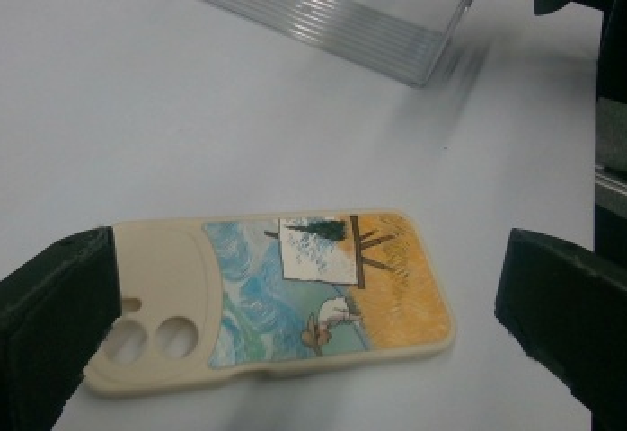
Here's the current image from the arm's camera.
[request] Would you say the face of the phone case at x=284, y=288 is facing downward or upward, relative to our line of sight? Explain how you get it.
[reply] Normal (right, down, forward): [0.17, -0.56, -0.81]
Result: upward
